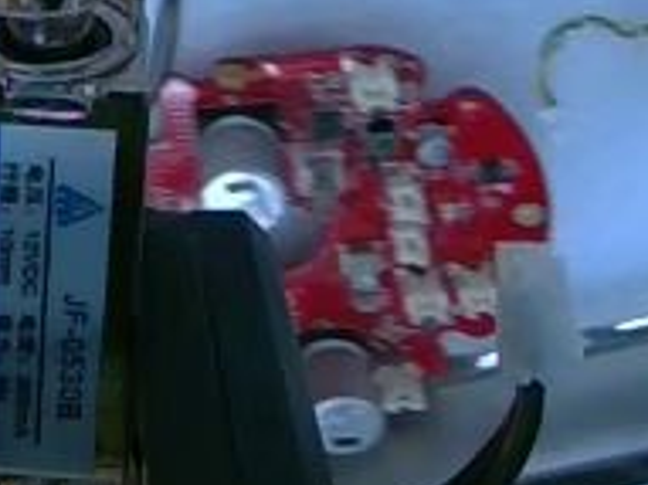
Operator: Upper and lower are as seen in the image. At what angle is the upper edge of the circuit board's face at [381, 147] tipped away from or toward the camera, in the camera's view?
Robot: 42 degrees toward the camera
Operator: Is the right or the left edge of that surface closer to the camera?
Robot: the left edge
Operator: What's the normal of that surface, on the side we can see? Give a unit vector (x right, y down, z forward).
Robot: (0.14, 0.70, -0.70)
